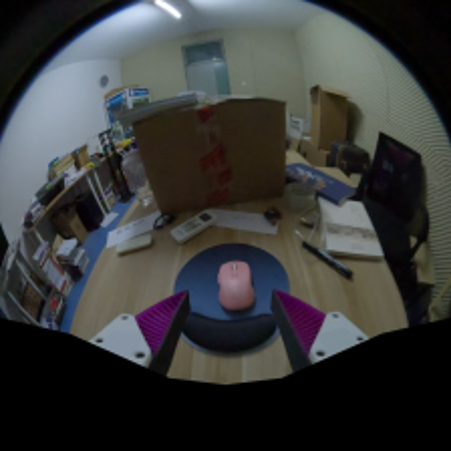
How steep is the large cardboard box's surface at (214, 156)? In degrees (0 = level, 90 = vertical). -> 90 degrees.
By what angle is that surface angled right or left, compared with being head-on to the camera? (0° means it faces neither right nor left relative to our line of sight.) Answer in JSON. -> {"direction": "right", "degrees": 3}
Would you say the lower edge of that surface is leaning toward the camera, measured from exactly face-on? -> No.
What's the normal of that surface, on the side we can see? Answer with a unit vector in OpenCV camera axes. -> (0.11, 0.62, -0.78)
